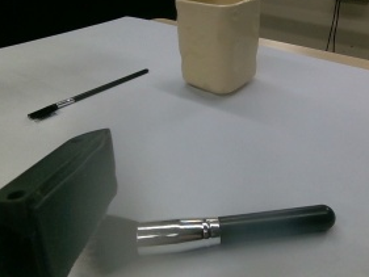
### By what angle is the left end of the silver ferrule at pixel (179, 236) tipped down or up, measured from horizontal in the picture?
9° down

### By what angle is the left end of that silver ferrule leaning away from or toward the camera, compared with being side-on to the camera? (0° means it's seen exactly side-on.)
3° away

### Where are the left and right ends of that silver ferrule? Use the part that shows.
(137, 242) and (219, 230)

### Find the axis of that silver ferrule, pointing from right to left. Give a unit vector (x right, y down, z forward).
[-0.99, 0.10, 0.01]

